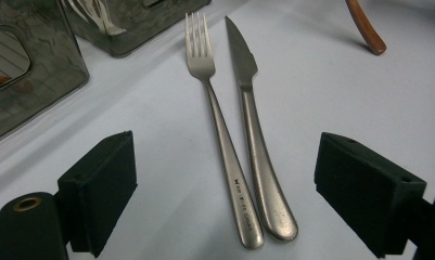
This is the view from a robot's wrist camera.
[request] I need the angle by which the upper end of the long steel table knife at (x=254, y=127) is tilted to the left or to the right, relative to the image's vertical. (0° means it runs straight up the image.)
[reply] left by 11 degrees
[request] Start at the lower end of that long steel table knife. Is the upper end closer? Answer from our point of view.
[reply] no
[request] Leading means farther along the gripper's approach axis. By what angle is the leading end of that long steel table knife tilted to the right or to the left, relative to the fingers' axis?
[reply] left by 2 degrees
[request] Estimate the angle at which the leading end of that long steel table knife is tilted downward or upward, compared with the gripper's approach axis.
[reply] up by 36 degrees
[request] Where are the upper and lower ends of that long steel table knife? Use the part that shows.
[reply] (x=233, y=15) and (x=276, y=241)
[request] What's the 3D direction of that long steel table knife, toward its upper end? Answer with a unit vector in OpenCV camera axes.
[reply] [-0.06, -0.80, 0.59]
